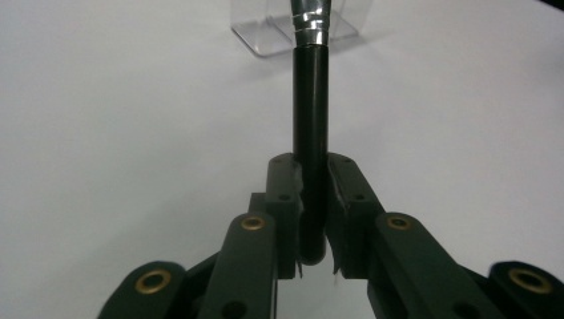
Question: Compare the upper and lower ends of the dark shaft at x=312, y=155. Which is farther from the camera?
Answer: The lower end.

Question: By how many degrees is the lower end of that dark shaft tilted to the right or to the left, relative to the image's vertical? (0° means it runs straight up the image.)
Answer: To the right by 3°.

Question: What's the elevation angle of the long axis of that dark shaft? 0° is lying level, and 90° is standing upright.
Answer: 46°.

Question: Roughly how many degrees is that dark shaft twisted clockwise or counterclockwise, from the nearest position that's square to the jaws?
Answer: Counterclockwise by 4°.

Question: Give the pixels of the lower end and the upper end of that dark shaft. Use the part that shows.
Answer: x=317, y=263 and x=306, y=45

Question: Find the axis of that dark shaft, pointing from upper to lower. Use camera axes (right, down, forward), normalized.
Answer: [0.07, 0.98, 0.19]

